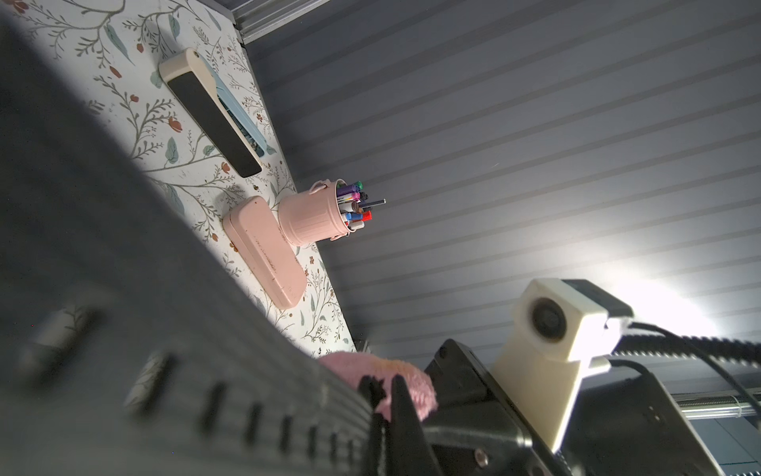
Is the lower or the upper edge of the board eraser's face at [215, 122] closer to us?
Upper

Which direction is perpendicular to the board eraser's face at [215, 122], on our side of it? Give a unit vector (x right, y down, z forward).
[0.10, 0.70, -0.70]

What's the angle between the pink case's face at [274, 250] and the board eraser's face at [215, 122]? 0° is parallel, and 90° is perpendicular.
80°

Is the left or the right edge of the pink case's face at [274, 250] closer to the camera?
Left

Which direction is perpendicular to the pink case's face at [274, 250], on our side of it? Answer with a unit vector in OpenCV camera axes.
[0.93, -0.20, -0.30]

